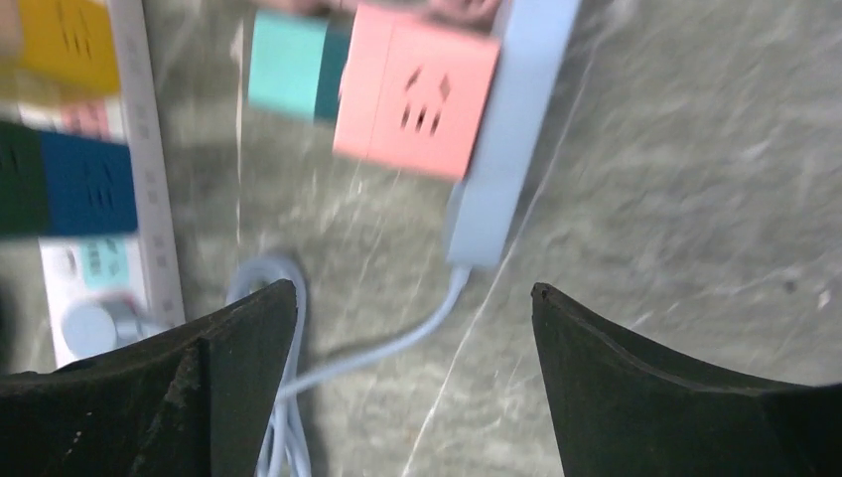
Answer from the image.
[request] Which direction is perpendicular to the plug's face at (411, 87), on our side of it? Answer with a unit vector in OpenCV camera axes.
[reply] [0.13, 0.27, -0.95]
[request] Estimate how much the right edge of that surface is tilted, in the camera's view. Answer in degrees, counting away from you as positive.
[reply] 6
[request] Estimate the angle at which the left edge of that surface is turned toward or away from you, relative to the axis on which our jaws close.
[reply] Toward me by 9 degrees
